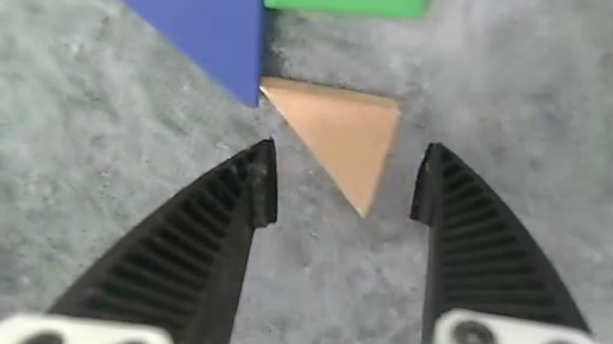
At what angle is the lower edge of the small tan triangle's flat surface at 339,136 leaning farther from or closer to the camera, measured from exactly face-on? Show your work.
Normal (right, down, forward): [0.02, 0.55, -0.84]
Result: Farther by 29°.
